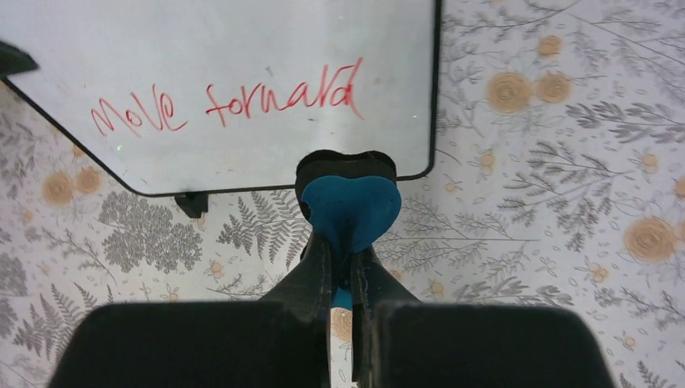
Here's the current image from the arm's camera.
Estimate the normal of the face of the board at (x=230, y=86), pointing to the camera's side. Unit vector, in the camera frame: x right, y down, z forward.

x=-0.07, y=0.80, z=-0.59

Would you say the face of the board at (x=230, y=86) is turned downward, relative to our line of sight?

Yes.

